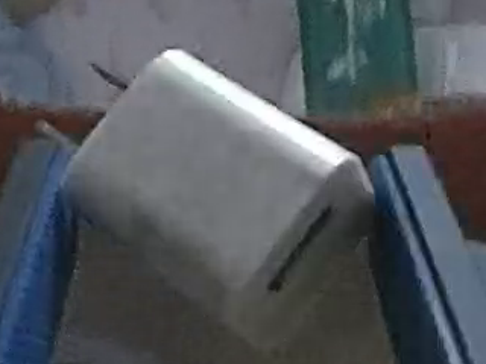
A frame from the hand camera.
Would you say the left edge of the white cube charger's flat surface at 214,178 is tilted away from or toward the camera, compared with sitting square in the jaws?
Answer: Away
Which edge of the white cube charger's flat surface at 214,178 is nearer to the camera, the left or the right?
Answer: Right
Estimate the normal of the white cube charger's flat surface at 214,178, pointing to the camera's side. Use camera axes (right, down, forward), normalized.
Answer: x=-0.28, y=-0.28, z=-0.92
